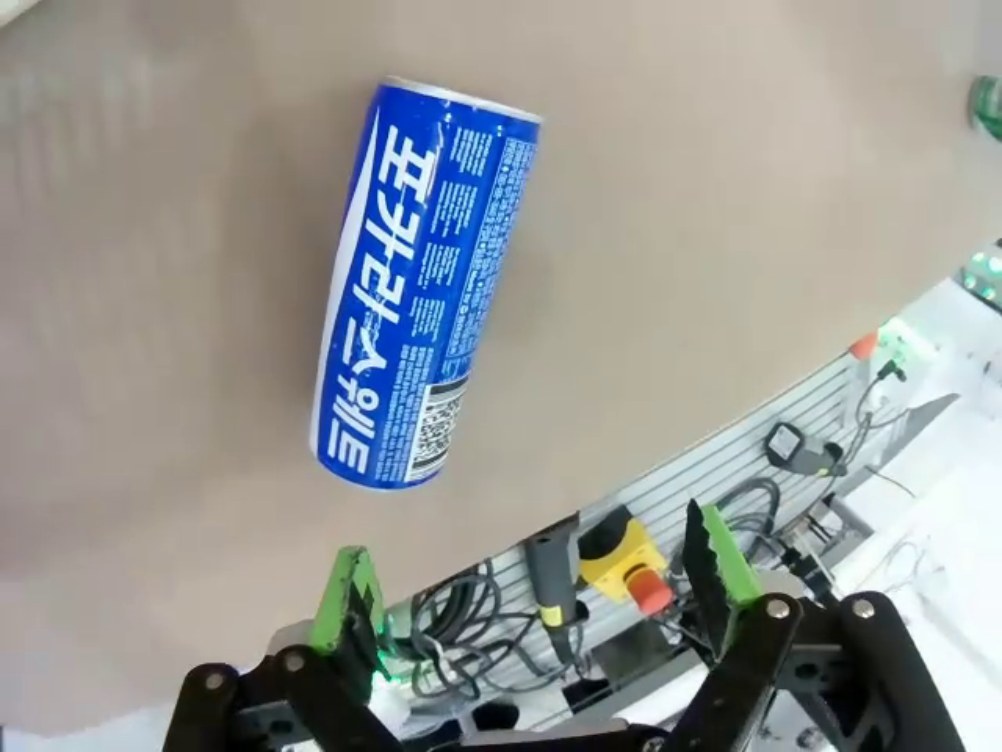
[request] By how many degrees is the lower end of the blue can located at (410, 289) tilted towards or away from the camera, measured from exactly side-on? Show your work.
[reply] Ends: lower (374, 489); upper (456, 91)
Axis, upper to lower (right, down, forward): (-0.25, 0.86, 0.44)
Result: away by 23 deg
